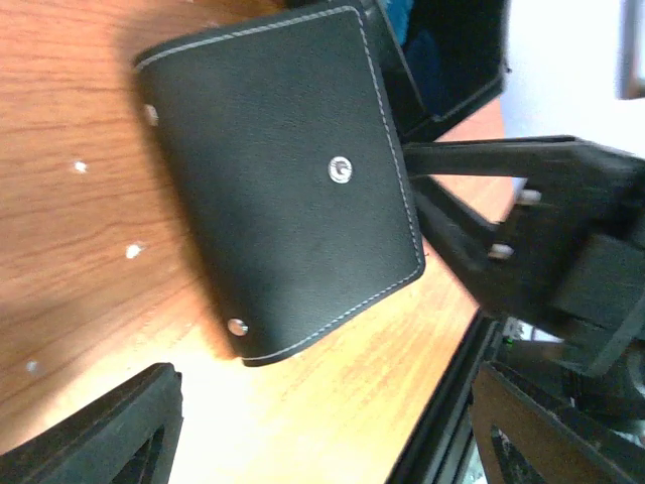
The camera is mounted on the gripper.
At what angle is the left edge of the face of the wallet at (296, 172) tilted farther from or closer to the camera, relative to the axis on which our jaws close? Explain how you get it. Normal (right, down, forward): [0.47, 0.11, -0.88]
Line between the fingertips: [1.00, -0.01, -0.01]
Result: 28° closer
